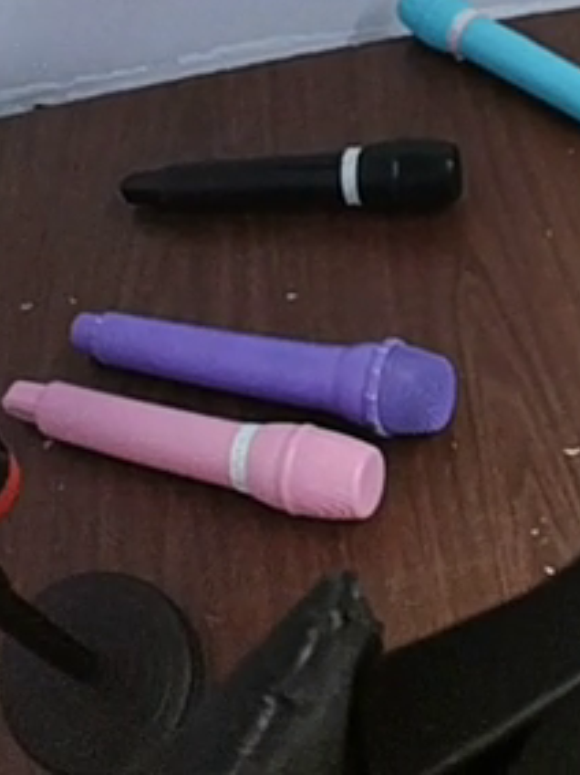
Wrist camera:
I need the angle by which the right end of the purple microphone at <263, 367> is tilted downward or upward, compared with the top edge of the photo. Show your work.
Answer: Ends: right <454, 399>; left <72, 328>
Result: down by 10°
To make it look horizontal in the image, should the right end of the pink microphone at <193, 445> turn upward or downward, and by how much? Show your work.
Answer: Ends: right <383, 487>; left <5, 392>
Result: turn it up by 14°
